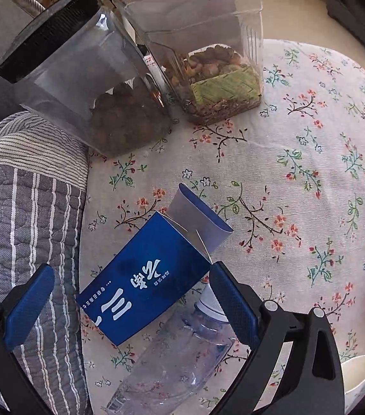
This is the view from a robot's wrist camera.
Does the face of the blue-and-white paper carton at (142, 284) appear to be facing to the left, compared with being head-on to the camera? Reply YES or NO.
YES
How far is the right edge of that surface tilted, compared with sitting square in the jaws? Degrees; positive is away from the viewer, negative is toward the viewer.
-24
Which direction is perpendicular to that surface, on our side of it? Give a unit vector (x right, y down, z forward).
(-0.15, -0.16, -0.98)
